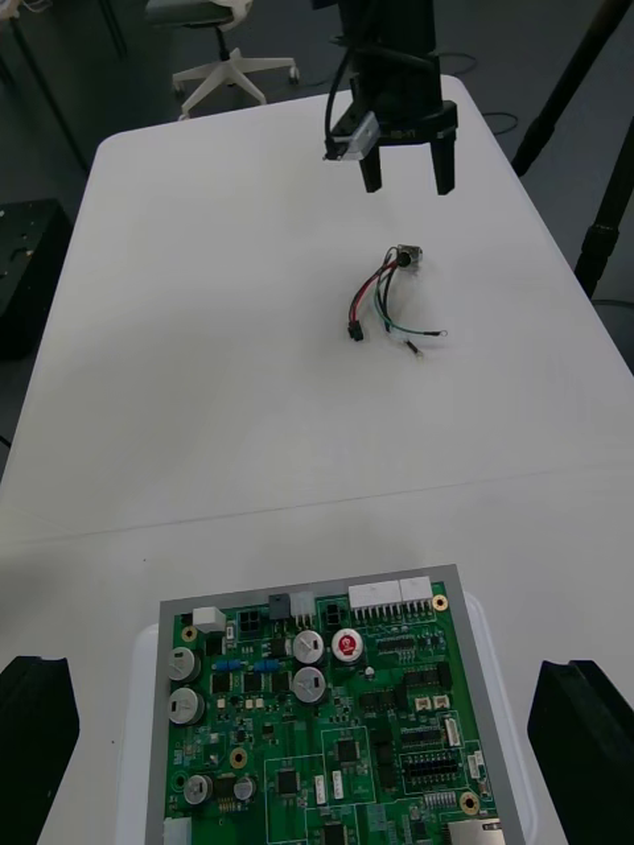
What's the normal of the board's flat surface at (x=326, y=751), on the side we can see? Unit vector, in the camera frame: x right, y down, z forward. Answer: (-0.11, -0.52, -0.85)
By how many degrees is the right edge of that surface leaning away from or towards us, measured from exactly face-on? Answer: Towards us by 6 degrees.
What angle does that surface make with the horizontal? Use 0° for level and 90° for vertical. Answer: 5 degrees.
